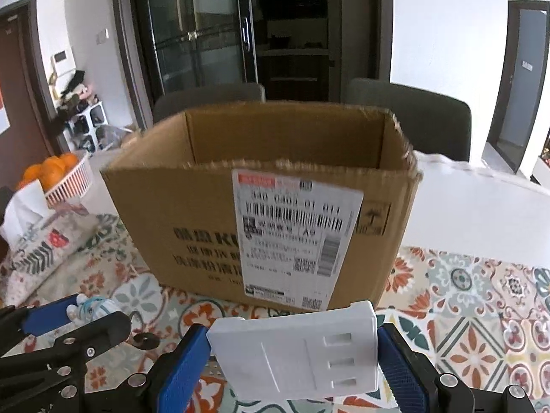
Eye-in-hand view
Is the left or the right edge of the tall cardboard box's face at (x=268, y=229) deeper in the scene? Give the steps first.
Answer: Normal (right, down, forward): [-0.26, 0.59, -0.77]
Result: left
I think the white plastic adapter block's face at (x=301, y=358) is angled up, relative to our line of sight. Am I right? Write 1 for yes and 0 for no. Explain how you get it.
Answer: Normal (right, down, forward): [-0.15, 0.14, -0.98]
Result: 0
